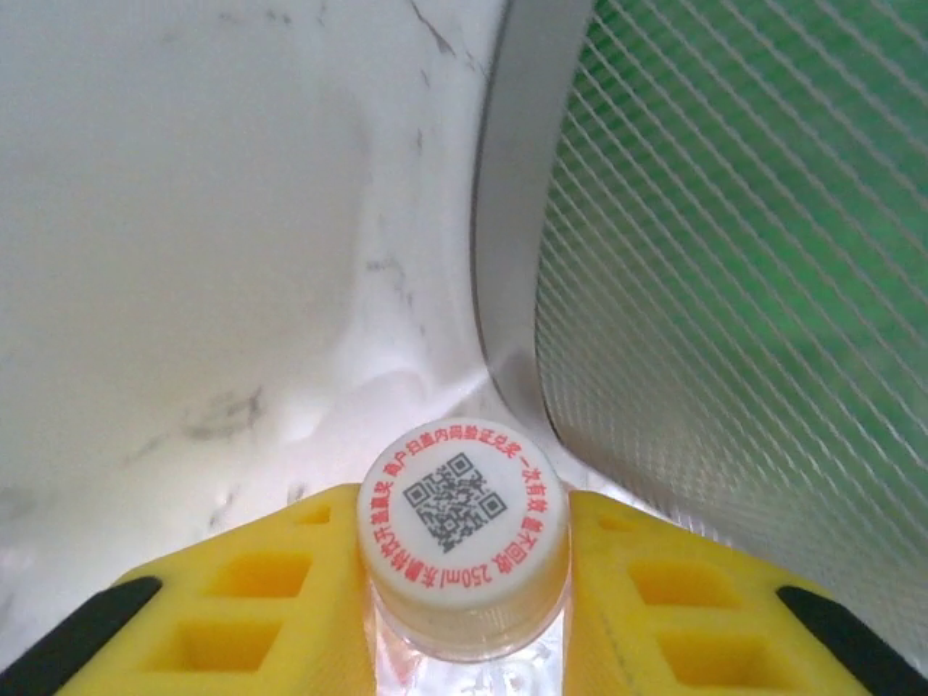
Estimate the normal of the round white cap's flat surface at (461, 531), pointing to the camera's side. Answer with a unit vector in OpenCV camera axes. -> x=0.03, y=-0.56, z=-0.83
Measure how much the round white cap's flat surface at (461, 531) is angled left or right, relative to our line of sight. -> right by 2 degrees
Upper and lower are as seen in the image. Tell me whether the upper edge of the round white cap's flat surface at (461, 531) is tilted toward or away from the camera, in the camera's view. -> away from the camera
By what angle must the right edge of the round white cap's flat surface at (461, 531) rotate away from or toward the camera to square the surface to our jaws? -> turn it toward the camera by 2 degrees
